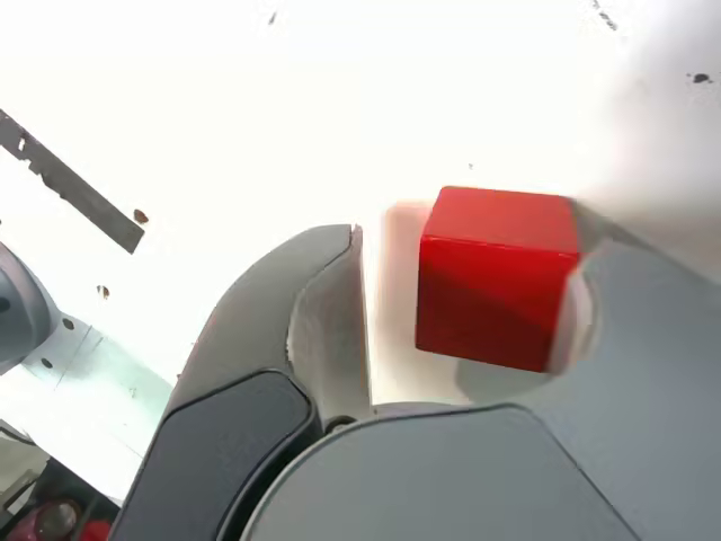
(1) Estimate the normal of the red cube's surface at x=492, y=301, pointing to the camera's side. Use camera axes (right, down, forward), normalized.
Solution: x=-0.31, y=0.42, z=-0.85
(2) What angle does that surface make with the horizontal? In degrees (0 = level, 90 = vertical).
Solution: 5°
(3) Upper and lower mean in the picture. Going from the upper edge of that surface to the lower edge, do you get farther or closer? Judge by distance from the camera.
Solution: Farther
